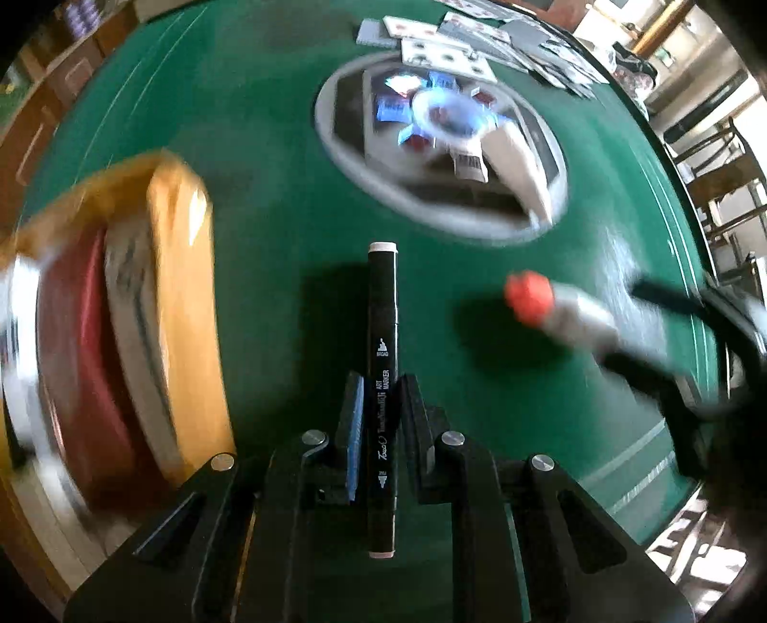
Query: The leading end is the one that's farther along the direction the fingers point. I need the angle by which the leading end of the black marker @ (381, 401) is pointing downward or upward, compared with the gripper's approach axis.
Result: Up by 63 deg.
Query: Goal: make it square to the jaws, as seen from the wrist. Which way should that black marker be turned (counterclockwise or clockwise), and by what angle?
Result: 0 deg.
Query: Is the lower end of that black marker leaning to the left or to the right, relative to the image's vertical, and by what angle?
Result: 0 deg.
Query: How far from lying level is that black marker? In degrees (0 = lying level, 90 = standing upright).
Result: 1 deg.
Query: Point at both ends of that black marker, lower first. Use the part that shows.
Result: (380, 558) and (382, 242)
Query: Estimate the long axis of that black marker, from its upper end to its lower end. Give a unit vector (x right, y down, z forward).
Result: (0.00, 0.98, -0.21)
